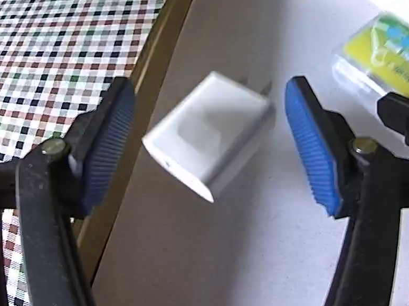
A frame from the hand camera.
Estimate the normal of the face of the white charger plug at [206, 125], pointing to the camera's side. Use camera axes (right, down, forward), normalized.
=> [-0.03, -0.29, -0.96]
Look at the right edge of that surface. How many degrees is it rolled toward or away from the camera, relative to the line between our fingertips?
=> Toward by 2 degrees
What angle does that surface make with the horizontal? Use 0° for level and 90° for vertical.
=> 7 degrees
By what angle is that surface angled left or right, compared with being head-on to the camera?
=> Left by 1 degree
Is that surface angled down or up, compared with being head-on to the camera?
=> Up
